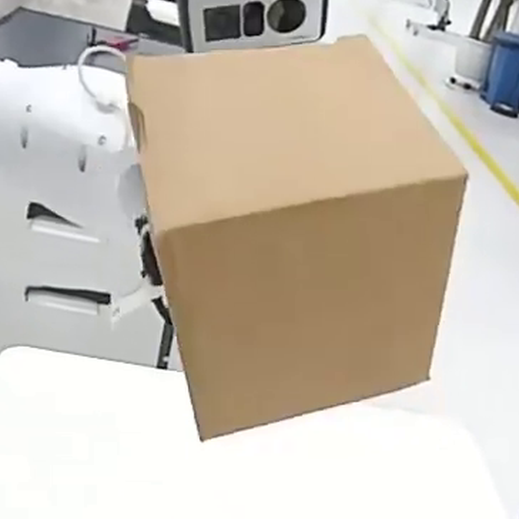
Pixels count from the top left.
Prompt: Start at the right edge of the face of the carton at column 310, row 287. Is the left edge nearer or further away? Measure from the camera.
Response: Nearer

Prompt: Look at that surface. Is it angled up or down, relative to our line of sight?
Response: Down

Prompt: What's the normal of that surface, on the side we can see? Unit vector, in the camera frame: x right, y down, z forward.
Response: (0.23, 0.56, -0.79)

